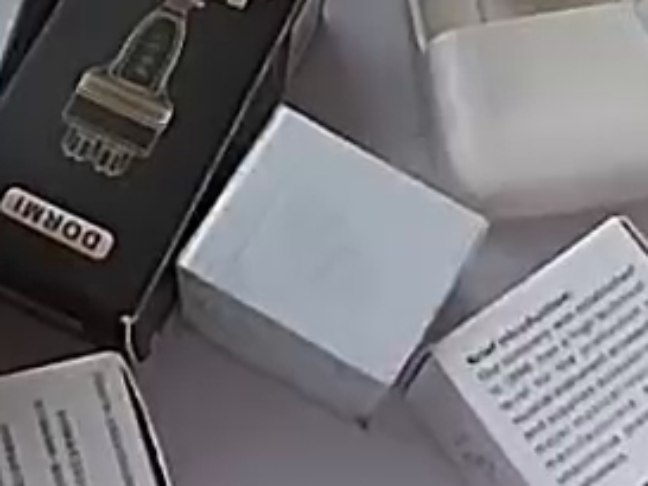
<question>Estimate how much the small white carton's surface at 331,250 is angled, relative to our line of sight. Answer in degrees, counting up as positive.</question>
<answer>15</answer>
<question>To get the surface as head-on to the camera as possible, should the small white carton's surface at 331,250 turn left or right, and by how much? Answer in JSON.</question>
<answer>{"turn": "left", "degrees": 4}</answer>
